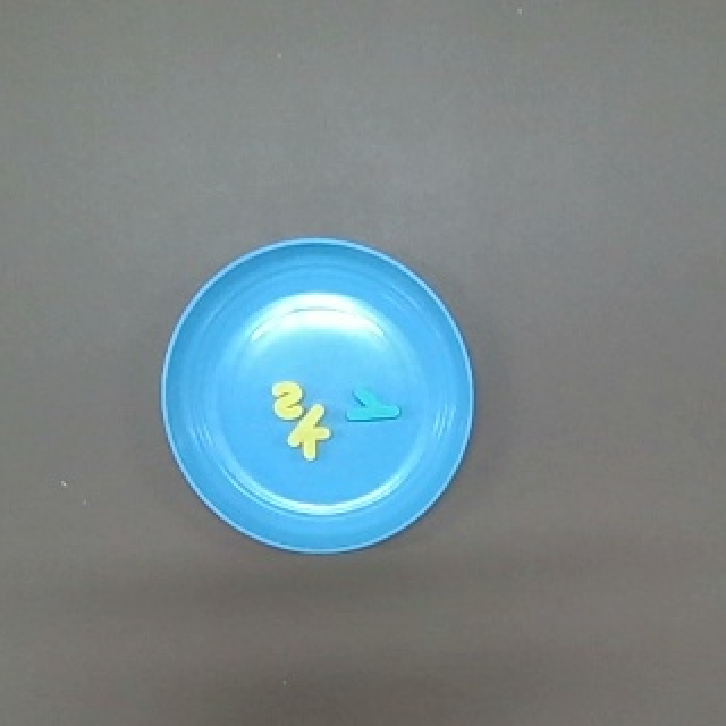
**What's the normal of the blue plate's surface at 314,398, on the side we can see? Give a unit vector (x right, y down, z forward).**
(0.01, 0.00, -1.00)

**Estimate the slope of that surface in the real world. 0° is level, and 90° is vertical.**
1°

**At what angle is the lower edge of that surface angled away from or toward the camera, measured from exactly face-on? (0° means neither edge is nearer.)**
away from the camera by 2°

